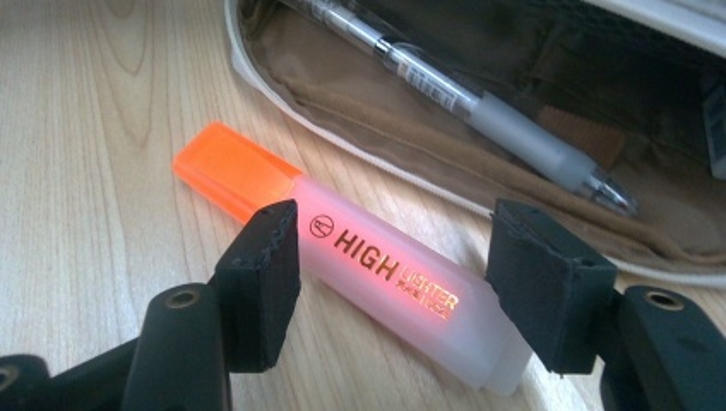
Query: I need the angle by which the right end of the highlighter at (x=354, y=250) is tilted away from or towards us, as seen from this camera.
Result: 17 degrees towards us
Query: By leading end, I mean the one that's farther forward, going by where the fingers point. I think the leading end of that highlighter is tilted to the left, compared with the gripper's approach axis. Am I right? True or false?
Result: true
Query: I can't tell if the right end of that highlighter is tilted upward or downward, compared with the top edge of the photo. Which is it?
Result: downward
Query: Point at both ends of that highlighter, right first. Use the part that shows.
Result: (x=524, y=372) and (x=193, y=134)
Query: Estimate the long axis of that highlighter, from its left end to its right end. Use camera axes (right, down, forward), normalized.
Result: x=0.80, y=0.54, z=-0.28
